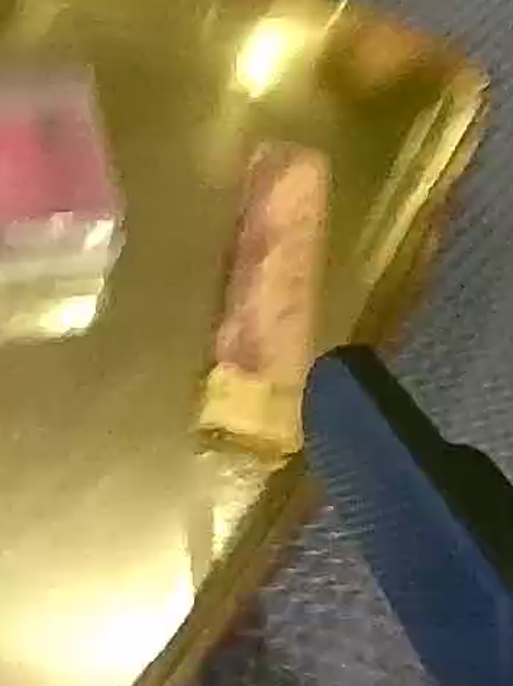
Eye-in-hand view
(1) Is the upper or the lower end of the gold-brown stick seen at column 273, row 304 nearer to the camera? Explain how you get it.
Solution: Ends: lower column 240, row 461; upper column 298, row 146
Axis, upper to lower (right, down, forward): (-0.16, 0.85, -0.50)
Result: Lower
